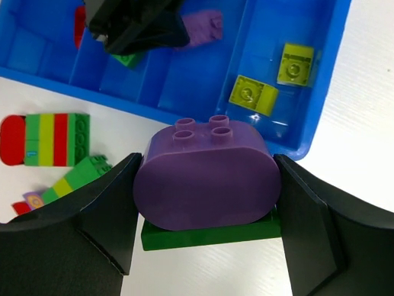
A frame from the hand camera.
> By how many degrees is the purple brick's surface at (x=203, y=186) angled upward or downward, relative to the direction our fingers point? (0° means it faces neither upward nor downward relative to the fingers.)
32° up
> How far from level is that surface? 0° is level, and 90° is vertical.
23°
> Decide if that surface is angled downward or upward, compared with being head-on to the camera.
down
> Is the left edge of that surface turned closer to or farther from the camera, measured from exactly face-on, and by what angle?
0°
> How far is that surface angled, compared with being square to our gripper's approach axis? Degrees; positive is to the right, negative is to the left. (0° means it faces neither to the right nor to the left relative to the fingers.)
2
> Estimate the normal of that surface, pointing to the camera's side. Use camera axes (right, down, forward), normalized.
[-0.02, 0.39, -0.92]
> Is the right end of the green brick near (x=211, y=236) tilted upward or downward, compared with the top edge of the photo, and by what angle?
6° up
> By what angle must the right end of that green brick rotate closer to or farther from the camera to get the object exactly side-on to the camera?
turn it 5° farther from the camera
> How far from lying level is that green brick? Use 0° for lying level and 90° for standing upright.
7°
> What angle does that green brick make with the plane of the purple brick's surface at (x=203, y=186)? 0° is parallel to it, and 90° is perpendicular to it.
2°
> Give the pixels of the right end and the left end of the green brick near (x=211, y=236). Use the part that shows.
(x=280, y=228) and (x=141, y=243)
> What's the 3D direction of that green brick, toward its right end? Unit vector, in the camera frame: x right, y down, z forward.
[0.99, -0.11, -0.10]
